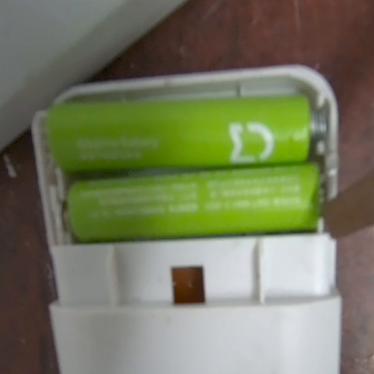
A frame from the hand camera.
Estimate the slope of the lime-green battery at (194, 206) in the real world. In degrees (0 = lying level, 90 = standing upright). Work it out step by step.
Ends: right (319, 201); left (66, 211)
Axis, left to right (right, down, forward): x=0.99, y=-0.05, z=-0.12
Up: x=-0.18, y=-0.01, z=-0.98
Result: 3°.
